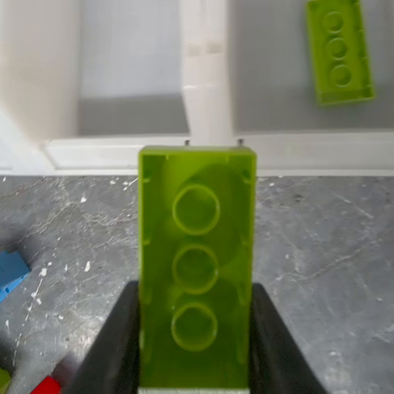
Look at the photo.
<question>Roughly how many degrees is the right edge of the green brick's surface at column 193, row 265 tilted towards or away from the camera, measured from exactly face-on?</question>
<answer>2° towards</answer>
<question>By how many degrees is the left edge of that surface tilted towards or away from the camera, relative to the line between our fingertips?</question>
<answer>2° away</answer>
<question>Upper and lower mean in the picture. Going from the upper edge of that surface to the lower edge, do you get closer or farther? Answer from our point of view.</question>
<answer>farther</answer>
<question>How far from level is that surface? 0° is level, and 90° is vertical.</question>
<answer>11°</answer>
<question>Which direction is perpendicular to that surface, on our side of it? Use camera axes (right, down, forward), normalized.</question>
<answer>(-0.02, 0.23, -0.97)</answer>
